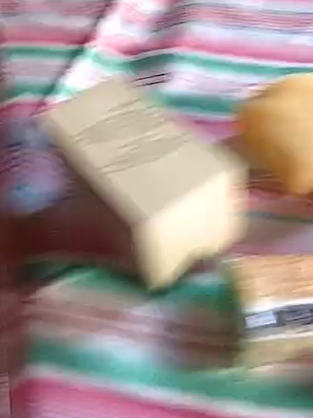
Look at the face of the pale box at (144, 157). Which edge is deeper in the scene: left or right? left
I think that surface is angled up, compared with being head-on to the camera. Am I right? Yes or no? yes
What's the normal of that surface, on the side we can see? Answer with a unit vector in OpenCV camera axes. (-0.13, -0.61, -0.78)
